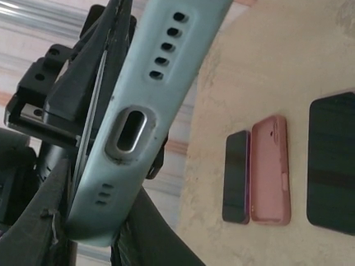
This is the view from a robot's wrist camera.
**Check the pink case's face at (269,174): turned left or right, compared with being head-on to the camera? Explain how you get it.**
Normal (right, down, forward): x=-0.92, y=-0.22, z=-0.33
Result: left

